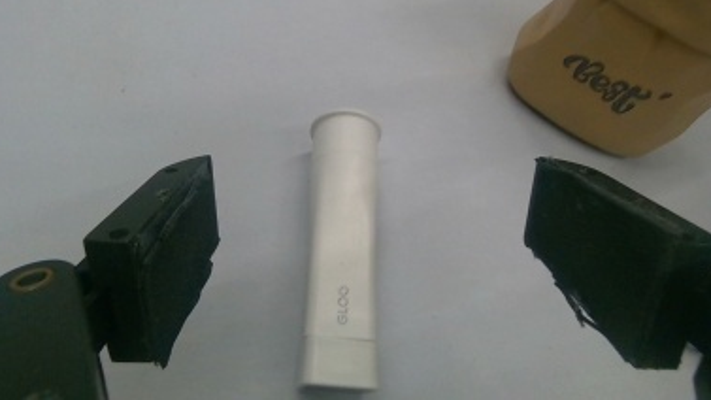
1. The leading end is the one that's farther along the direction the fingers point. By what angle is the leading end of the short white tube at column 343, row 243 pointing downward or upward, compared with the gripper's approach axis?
Up by 40°.
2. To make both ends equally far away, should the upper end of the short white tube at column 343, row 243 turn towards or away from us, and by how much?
Turn it towards us by 25°.
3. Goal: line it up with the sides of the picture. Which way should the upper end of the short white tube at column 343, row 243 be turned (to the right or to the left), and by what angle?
Turn it left by 1°.
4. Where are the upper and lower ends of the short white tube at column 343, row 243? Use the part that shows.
column 346, row 112 and column 340, row 388
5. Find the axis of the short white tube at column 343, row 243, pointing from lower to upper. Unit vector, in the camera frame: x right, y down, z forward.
x=0.01, y=-0.88, z=0.48
